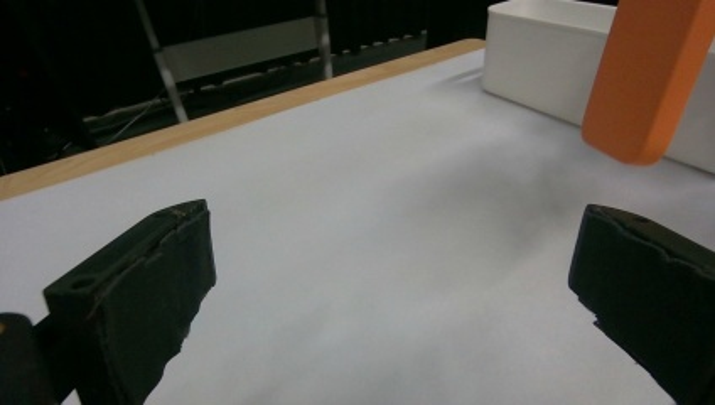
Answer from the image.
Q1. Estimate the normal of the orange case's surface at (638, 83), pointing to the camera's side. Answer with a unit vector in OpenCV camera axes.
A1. [-0.99, -0.10, 0.06]

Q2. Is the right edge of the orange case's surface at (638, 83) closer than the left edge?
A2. Yes.

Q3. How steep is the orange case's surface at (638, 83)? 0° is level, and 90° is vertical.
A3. 85 degrees.

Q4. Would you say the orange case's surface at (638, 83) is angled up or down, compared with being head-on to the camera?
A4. Up.

